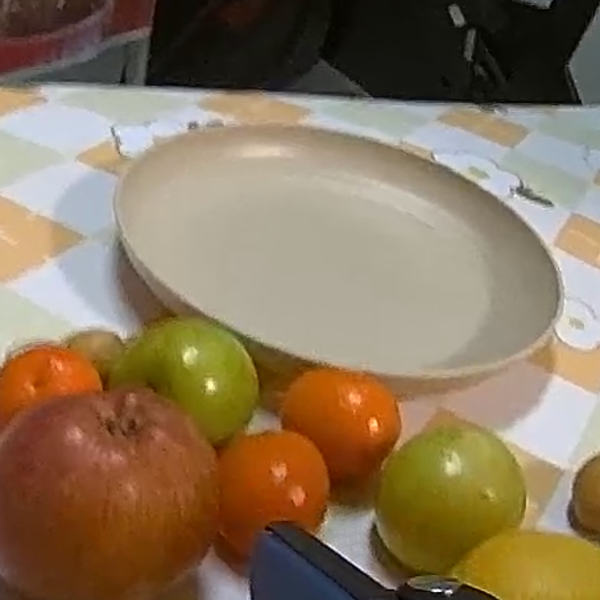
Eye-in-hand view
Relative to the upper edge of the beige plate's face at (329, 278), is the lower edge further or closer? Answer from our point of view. Closer.
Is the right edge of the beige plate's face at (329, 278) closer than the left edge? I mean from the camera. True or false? False.
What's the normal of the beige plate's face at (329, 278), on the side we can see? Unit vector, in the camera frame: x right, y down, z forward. x=0.25, y=-0.78, z=-0.57
